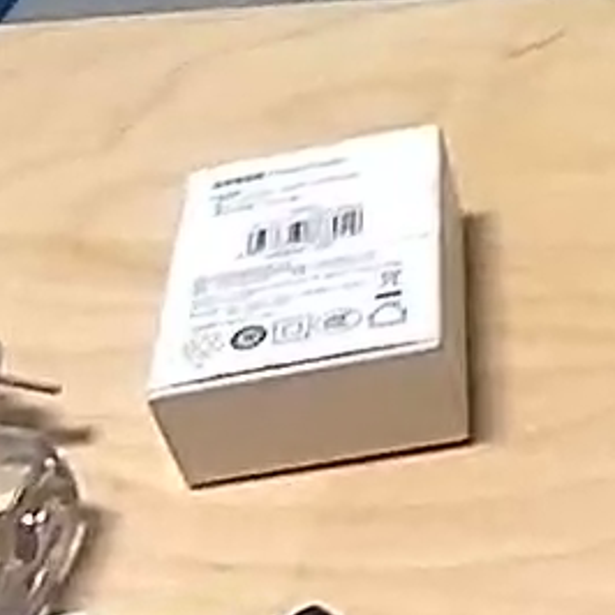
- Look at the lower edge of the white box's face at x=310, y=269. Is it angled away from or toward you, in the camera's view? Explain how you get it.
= Normal (right, down, forward): x=-0.28, y=-0.76, z=-0.58
Result: toward me
